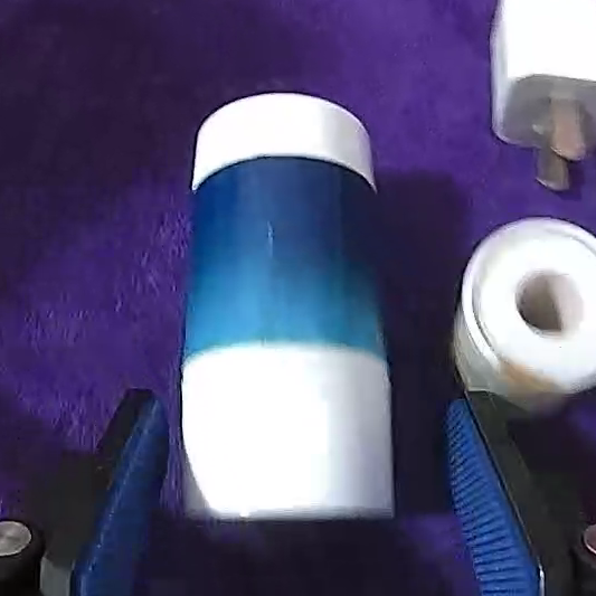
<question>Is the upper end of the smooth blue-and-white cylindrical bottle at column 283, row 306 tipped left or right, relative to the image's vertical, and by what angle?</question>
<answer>0°</answer>
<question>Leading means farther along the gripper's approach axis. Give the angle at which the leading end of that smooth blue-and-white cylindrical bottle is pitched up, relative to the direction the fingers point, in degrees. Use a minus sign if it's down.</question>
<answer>48</answer>
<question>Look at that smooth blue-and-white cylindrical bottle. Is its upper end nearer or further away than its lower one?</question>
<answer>further away</answer>
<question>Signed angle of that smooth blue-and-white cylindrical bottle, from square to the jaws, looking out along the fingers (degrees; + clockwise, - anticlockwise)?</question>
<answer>-1</answer>
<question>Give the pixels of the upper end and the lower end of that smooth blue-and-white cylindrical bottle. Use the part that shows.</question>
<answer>column 285, row 93 and column 283, row 519</answer>
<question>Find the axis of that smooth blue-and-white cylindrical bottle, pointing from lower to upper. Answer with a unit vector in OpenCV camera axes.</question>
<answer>x=0.00, y=-0.93, z=0.36</answer>
